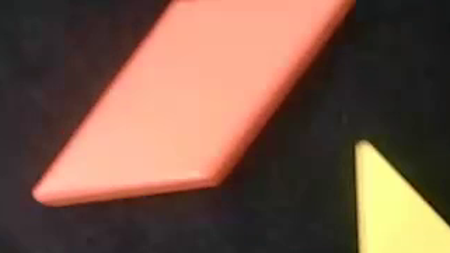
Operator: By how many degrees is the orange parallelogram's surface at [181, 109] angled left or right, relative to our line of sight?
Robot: Left by 15°
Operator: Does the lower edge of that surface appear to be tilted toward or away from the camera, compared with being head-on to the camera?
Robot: Toward
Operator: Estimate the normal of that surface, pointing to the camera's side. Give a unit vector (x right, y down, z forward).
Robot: (-0.19, -0.23, -0.96)
